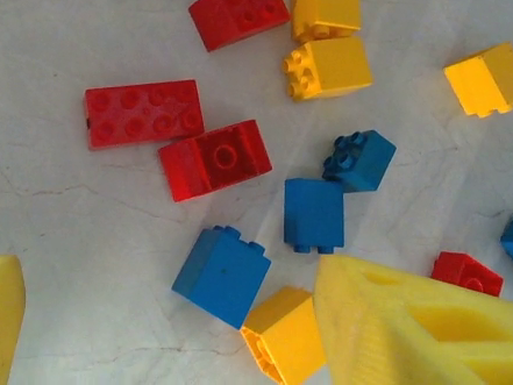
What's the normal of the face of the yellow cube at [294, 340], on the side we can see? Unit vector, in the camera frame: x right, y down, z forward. (0.40, -0.06, -0.92)
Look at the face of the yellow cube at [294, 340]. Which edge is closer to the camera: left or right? The left edge
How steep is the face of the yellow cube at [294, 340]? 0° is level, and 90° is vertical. 2 degrees
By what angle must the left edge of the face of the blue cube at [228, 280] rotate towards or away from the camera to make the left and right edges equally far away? Turn it away from the camera by 21 degrees
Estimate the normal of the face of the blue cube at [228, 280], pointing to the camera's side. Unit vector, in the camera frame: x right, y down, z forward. (0.42, -0.06, -0.91)
